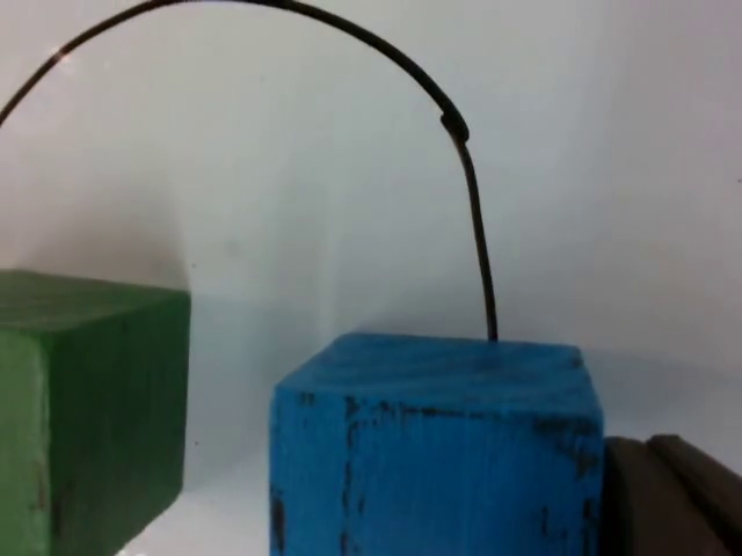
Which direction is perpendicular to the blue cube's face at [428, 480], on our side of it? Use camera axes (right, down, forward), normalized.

(-0.22, 0.05, -0.97)

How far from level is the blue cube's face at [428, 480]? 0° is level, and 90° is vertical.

3°.

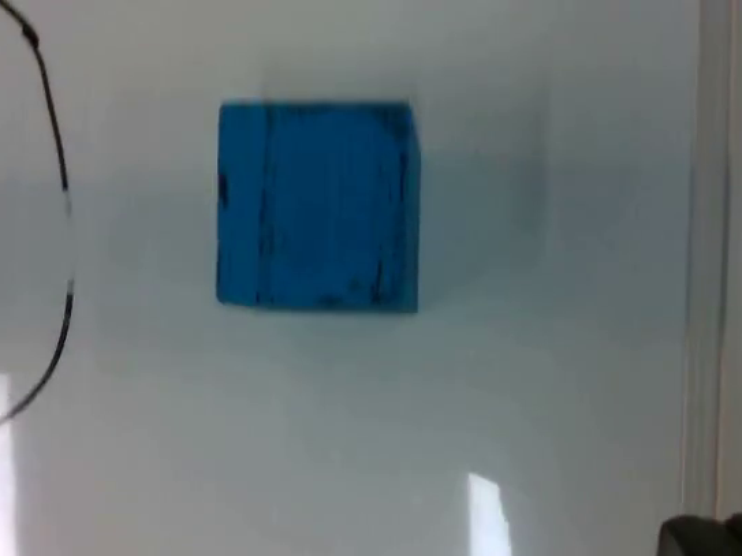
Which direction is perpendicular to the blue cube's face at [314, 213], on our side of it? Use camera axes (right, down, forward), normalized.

(-0.14, -0.09, -0.99)

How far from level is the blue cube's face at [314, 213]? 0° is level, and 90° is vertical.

1°.

